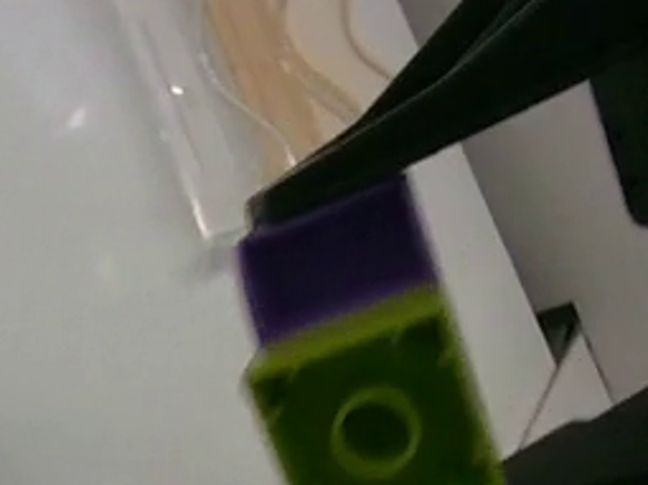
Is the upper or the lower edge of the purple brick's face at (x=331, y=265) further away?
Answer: Upper
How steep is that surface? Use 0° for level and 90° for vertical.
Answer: 67 degrees
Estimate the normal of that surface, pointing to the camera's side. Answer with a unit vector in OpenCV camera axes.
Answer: x=-0.25, y=-0.54, z=-0.81
